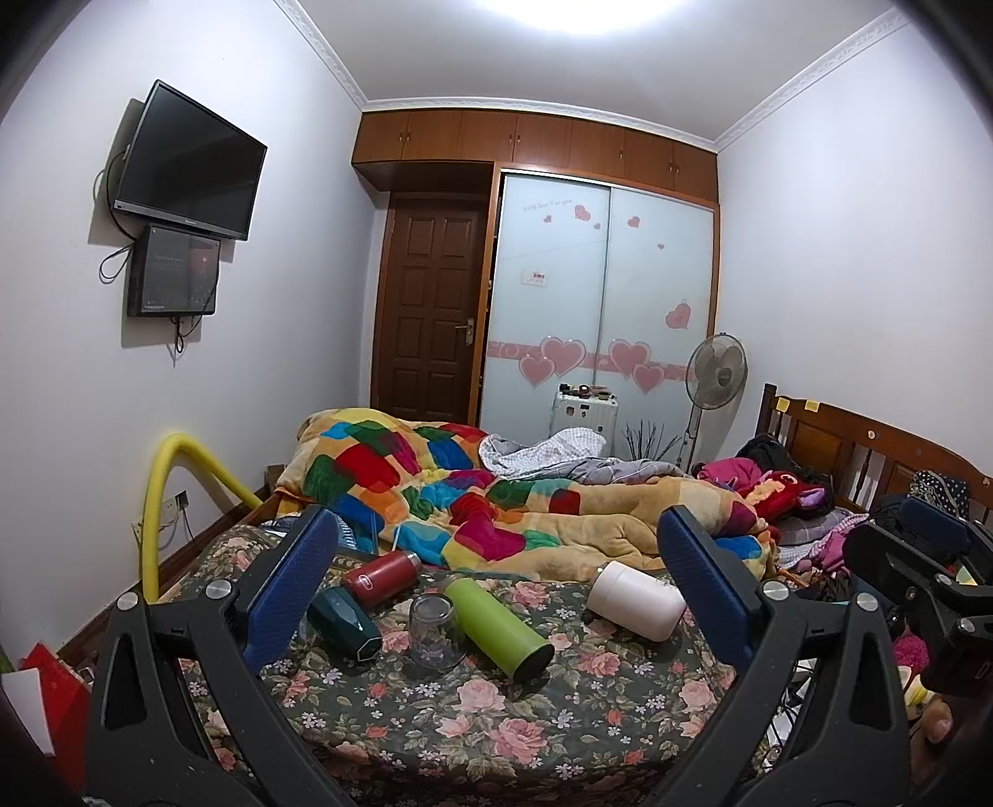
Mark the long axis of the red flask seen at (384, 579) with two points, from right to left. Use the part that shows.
(420, 560) and (348, 597)
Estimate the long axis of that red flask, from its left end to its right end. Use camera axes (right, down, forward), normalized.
x=0.58, y=-0.13, z=0.81
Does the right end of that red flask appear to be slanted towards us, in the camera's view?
No
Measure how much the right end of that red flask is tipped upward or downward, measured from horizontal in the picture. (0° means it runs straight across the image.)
27° up
